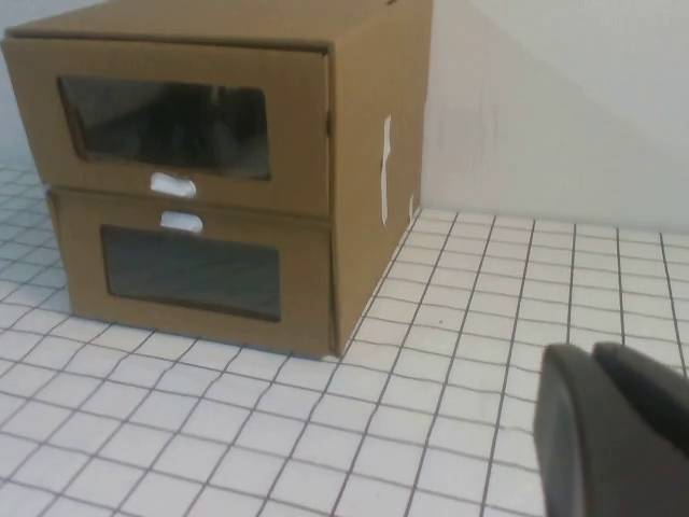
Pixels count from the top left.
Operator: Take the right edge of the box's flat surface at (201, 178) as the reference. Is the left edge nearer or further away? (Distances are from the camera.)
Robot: further away
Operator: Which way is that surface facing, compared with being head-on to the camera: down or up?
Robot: down
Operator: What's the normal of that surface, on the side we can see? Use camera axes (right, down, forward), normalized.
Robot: x=-0.30, y=0.48, z=-0.83
